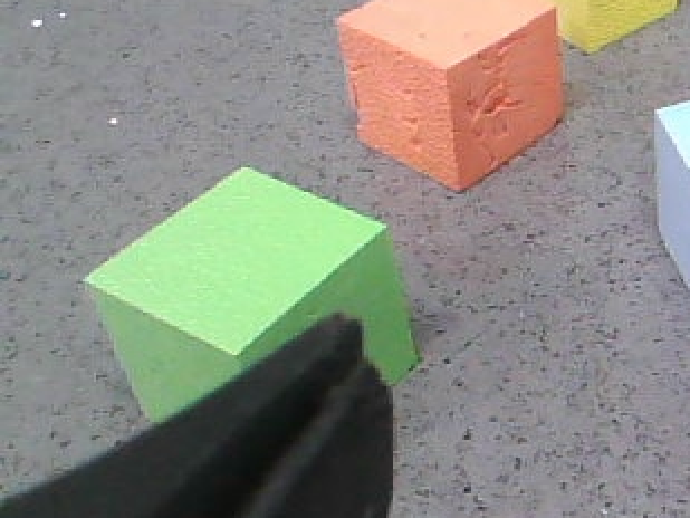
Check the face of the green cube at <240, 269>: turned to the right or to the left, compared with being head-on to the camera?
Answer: left
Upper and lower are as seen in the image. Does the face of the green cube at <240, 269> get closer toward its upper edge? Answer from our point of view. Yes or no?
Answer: no
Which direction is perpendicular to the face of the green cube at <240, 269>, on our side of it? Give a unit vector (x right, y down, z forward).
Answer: x=-0.19, y=-0.73, z=-0.66
